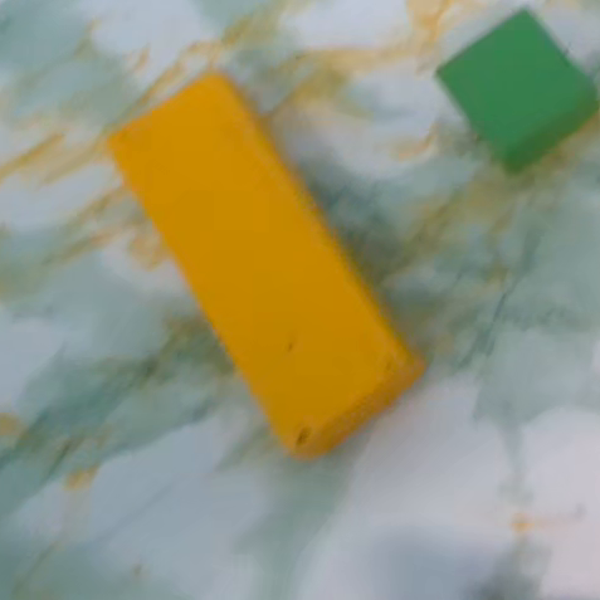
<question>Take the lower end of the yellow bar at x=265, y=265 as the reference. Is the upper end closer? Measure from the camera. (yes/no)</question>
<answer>no</answer>
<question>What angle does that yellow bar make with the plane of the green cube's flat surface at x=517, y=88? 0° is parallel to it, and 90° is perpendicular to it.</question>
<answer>1°</answer>
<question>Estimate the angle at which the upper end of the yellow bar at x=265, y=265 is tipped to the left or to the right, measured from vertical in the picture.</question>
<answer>30° left</answer>
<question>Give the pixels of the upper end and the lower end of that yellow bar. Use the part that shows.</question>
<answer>x=165, y=92 and x=360, y=428</answer>
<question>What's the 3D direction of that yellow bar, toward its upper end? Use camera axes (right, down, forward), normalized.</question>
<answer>[-0.47, -0.80, 0.38]</answer>
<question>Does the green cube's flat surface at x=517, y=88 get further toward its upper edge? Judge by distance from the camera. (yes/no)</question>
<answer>yes</answer>
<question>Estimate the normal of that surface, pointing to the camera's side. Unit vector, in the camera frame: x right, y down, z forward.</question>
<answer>[-0.41, -0.17, -0.90]</answer>
